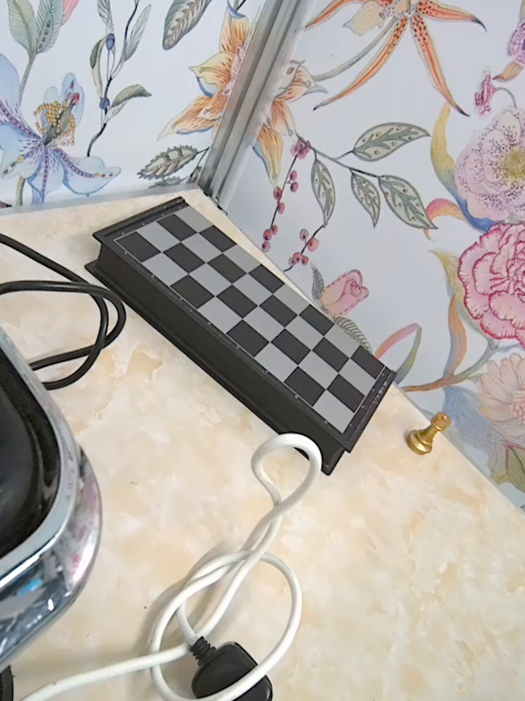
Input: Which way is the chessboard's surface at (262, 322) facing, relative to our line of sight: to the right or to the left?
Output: Right.
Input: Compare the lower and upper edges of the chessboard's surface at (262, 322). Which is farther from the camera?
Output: Upper.
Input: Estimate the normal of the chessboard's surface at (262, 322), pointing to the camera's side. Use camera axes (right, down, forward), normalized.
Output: (0.45, -0.69, -0.57)
